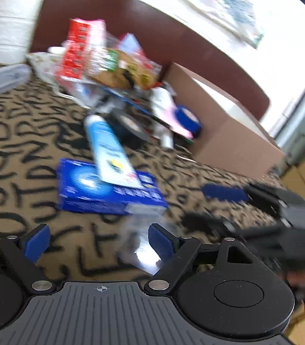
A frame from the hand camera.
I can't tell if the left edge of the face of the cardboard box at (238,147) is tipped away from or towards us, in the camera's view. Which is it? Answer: Towards us.
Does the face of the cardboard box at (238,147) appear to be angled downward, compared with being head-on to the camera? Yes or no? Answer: Yes.
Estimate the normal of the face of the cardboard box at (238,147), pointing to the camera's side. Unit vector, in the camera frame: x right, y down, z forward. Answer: x=0.23, y=0.78, z=-0.58
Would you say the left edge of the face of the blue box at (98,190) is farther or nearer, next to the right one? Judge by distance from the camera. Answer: Nearer.
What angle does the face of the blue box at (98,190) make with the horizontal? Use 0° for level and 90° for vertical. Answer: 3 degrees.
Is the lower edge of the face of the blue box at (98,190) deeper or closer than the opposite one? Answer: Closer.
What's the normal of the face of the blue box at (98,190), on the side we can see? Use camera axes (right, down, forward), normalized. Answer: x=0.48, y=-0.71, z=-0.52
